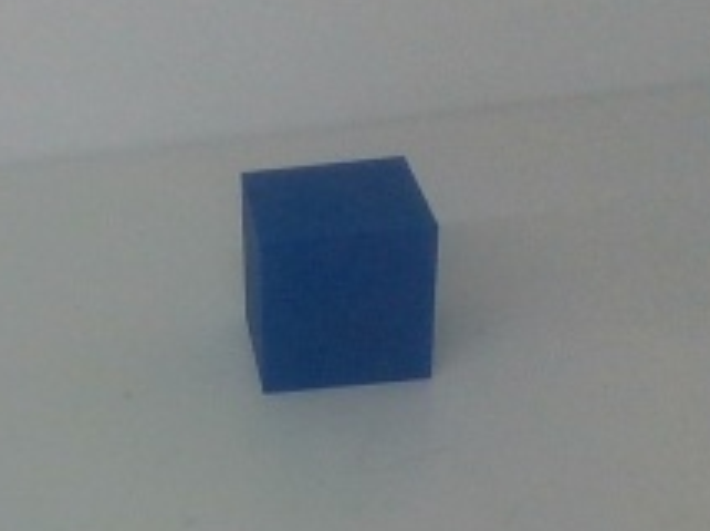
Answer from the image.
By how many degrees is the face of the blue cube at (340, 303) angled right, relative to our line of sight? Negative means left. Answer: 6
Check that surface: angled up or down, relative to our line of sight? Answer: Down
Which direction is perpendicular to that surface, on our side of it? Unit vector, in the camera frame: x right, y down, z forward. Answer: (0.09, 0.51, -0.86)
